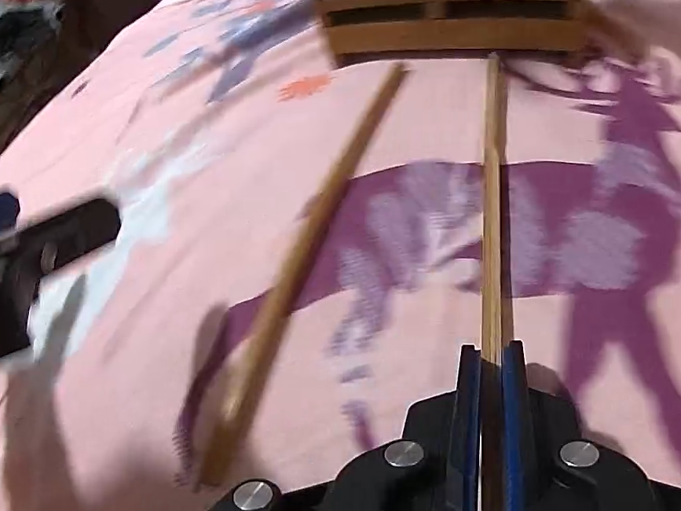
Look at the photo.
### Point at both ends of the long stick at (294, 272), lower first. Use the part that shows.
(212, 488) and (402, 63)

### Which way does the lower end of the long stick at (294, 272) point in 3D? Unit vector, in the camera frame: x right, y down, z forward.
[-0.35, 0.81, -0.48]

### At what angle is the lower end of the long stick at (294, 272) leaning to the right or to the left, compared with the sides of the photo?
left by 24°

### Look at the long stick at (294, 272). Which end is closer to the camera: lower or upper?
lower

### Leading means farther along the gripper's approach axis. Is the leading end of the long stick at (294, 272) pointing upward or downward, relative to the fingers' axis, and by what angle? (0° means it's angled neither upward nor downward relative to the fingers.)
up by 38°

